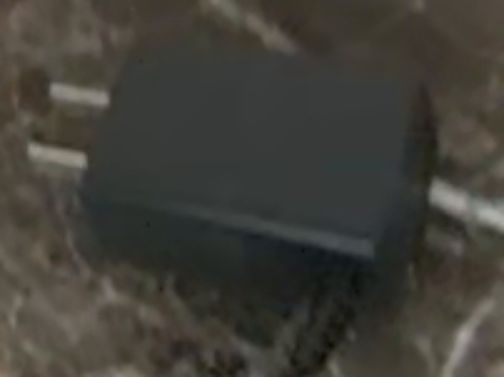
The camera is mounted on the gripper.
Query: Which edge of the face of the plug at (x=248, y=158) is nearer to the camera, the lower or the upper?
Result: lower
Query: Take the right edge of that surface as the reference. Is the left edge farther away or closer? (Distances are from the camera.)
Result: farther away
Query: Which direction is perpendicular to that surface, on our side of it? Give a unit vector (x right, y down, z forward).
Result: (-0.19, -0.36, -0.91)
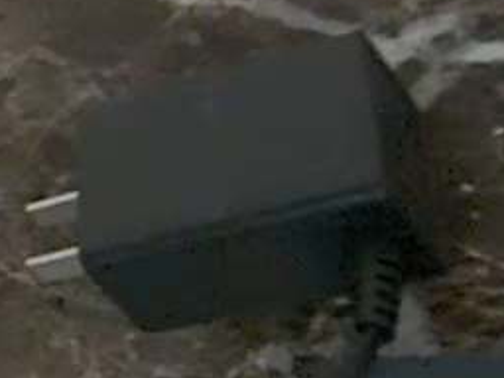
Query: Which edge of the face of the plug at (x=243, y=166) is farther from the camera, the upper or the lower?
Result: upper
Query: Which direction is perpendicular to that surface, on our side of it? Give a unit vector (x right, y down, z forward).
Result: (-0.39, -0.32, -0.87)
